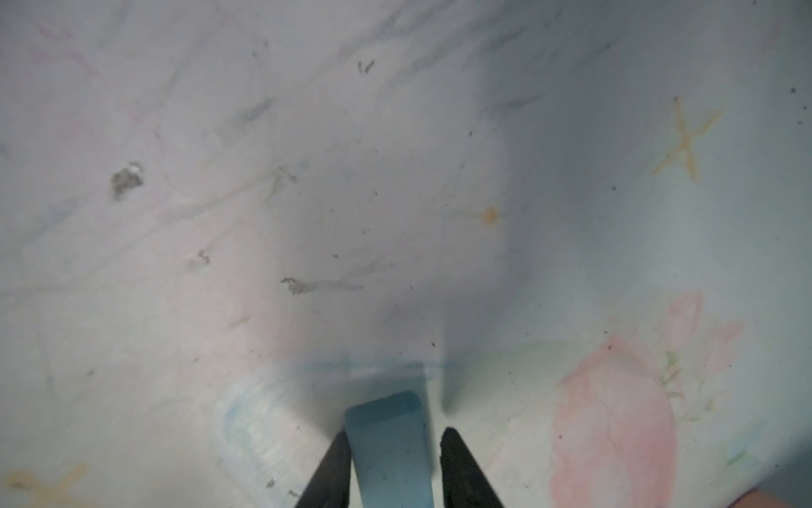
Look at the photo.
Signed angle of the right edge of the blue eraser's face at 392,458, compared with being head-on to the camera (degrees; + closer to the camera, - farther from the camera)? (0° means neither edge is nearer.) -13
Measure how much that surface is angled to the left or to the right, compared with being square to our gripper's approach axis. 12 deg right
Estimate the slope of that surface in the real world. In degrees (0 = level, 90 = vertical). 12 deg
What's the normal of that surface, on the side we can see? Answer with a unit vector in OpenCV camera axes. (0.22, 0.02, -0.97)
